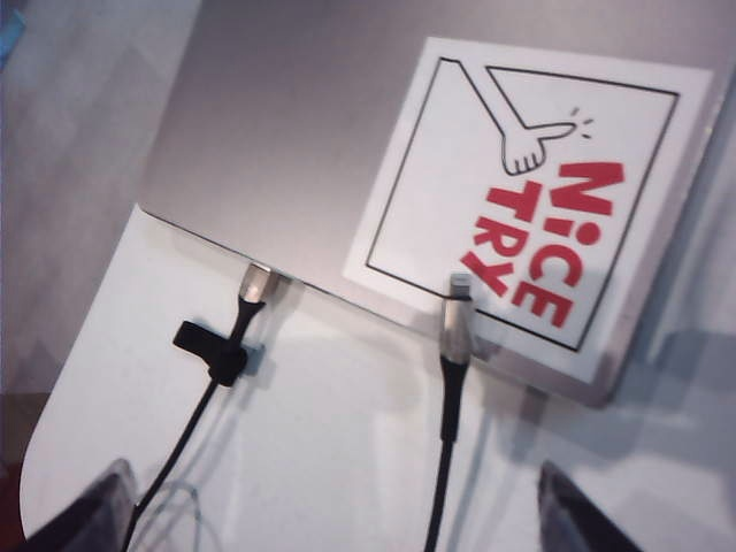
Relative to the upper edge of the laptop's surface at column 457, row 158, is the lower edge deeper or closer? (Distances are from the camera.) closer
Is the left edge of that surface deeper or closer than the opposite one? deeper
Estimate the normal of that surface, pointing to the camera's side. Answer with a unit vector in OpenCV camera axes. [-0.51, -0.15, -0.85]
